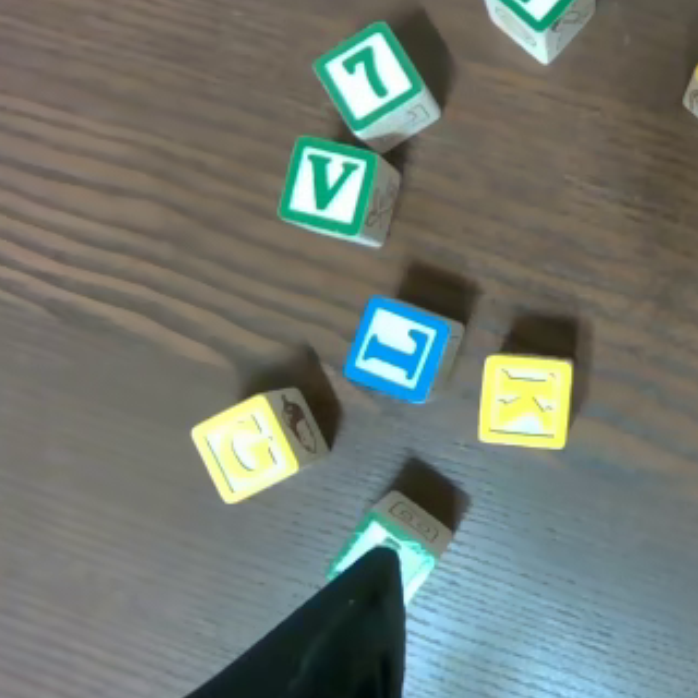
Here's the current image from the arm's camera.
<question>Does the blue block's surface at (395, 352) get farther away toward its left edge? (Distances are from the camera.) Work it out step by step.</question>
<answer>Normal (right, down, forward): (-0.31, 0.01, -0.95)
Result: Yes.</answer>
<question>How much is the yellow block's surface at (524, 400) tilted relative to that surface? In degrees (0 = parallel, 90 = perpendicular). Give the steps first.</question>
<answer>Normal (right, down, forward): (-0.32, 0.03, -0.95)
Other normal: (-0.31, 0.01, -0.95)
Result: 1°.</answer>
